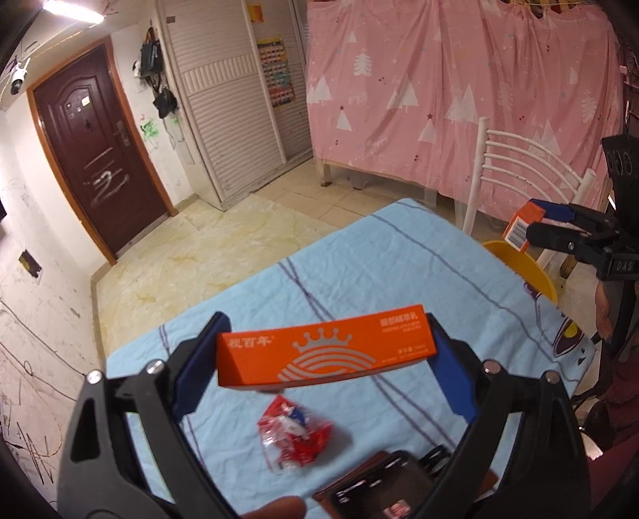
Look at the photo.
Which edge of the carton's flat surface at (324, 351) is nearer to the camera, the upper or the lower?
the lower edge
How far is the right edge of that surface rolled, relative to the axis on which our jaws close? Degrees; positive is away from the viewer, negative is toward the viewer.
-2
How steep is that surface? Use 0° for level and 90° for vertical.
15°
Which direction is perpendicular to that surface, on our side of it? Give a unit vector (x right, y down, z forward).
[-0.03, -0.54, -0.84]
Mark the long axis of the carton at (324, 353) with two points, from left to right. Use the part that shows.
(215, 365) and (430, 328)
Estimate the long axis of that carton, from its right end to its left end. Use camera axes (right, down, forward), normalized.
[-0.99, 0.16, -0.06]
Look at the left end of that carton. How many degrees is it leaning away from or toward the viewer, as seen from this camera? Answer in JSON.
{"direction": "toward", "degrees": 1}
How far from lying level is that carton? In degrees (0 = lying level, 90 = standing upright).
5°
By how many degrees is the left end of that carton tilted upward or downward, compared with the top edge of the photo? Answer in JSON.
{"direction": "down", "degrees": 10}
